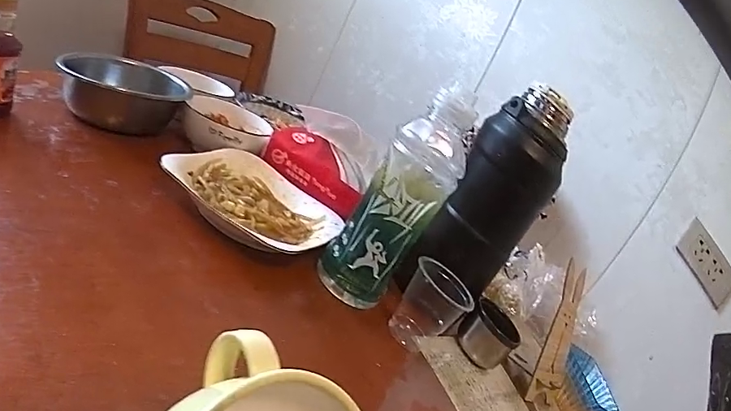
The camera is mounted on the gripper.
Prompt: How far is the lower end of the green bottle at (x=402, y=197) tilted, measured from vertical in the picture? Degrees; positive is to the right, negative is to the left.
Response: -31

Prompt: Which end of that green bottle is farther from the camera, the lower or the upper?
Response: lower

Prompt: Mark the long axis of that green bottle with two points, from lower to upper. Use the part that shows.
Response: (x=337, y=298) and (x=459, y=94)

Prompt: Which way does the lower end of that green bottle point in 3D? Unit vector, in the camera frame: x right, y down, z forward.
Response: x=-0.52, y=0.82, z=0.24

